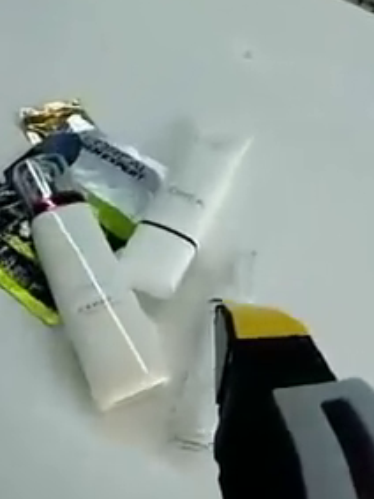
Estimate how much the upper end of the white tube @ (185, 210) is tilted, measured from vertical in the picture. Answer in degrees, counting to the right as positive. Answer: 29
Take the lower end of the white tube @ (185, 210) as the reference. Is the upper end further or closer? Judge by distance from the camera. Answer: Further.
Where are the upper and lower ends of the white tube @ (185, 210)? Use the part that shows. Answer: (228, 126) and (137, 290)
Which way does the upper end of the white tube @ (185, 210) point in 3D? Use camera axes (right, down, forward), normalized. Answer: (0.34, -0.67, 0.66)
